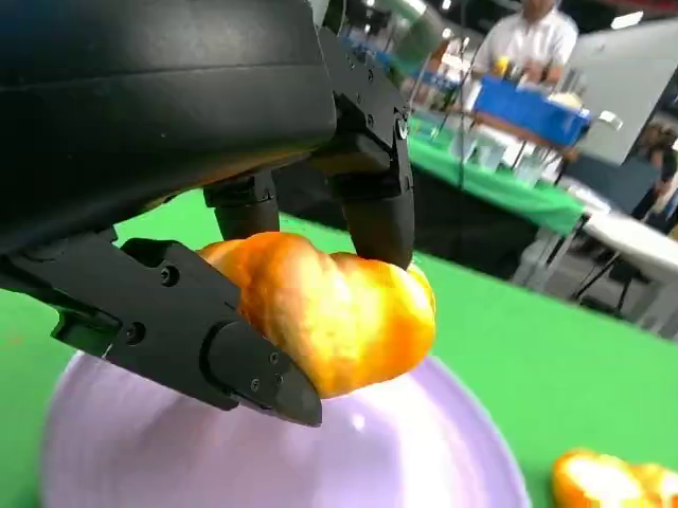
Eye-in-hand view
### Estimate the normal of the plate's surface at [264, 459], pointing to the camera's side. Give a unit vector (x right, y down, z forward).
x=0.33, y=-0.87, z=-0.38

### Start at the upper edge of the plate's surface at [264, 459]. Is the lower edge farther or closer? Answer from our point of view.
Closer.

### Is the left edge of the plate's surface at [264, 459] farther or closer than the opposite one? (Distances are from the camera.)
Closer.

